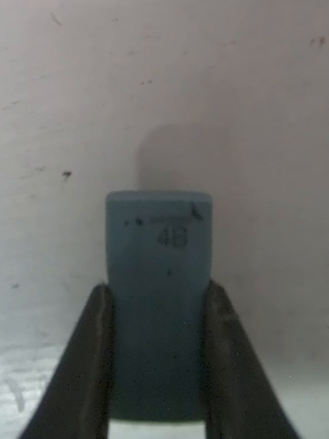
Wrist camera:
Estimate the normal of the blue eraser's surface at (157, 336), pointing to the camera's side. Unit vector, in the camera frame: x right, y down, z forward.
[-0.03, 0.15, -0.99]
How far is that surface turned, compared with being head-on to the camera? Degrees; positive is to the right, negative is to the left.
-3
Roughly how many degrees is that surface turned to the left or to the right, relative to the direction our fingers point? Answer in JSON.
{"direction": "left", "degrees": 3}
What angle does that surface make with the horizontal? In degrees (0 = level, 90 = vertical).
8 degrees
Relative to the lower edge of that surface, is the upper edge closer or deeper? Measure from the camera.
closer
